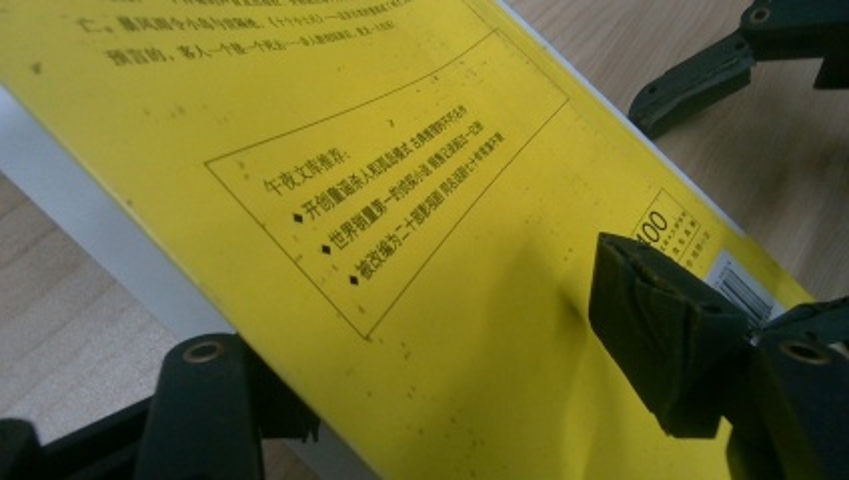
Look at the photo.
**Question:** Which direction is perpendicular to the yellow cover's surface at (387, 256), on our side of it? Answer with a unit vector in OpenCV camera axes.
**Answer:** [0.46, -0.43, -0.78]

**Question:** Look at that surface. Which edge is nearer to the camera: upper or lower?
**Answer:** lower

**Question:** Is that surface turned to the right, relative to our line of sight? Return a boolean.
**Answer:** true

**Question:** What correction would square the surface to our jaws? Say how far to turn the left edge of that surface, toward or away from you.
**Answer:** turn it away from me by 28°

